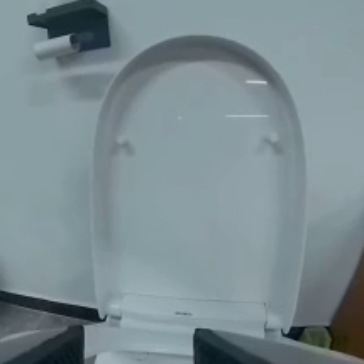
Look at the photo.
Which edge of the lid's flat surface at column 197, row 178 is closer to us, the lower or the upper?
the upper edge

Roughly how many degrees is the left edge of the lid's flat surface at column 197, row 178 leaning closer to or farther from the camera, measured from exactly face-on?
1° farther from the camera

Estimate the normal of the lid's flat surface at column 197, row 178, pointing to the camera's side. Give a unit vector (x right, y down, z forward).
x=-0.07, y=0.19, z=-0.98

